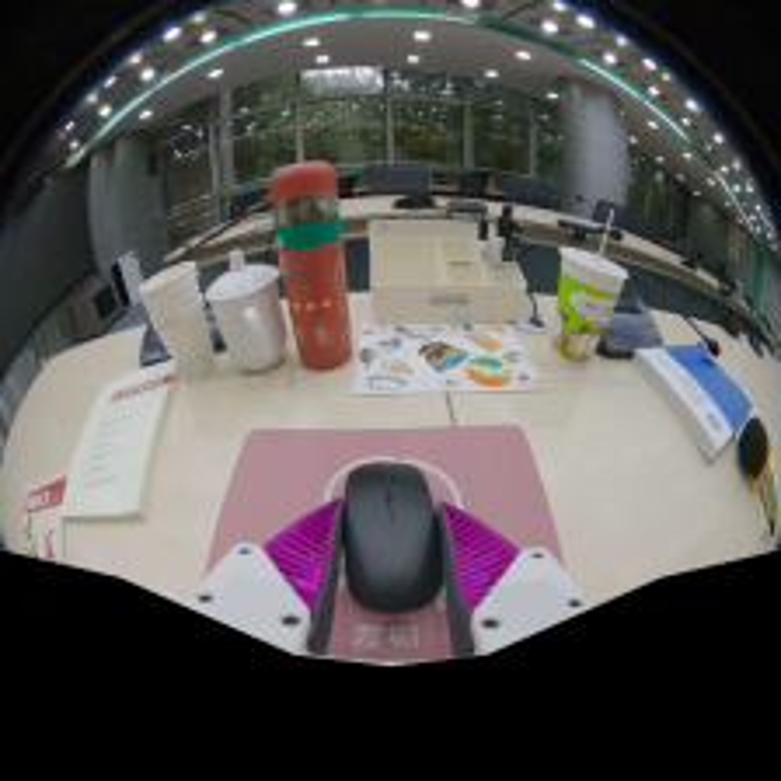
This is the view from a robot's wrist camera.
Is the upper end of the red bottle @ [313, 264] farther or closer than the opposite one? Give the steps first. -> Ends: upper [301, 163]; lower [330, 368]
Axis, lower to upper (right, down, forward): x=-0.05, y=-0.78, z=-0.62
Result: closer
